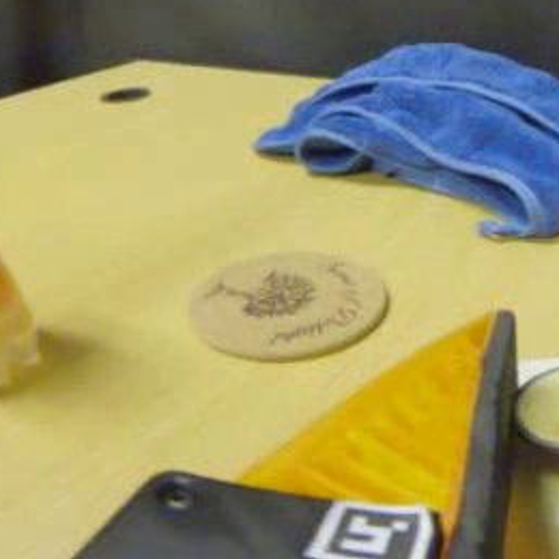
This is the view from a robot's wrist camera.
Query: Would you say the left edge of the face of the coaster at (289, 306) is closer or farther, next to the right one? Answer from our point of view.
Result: farther
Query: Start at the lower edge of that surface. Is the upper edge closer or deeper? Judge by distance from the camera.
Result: deeper
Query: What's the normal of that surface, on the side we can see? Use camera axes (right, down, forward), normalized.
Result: [-0.16, -0.83, -0.53]
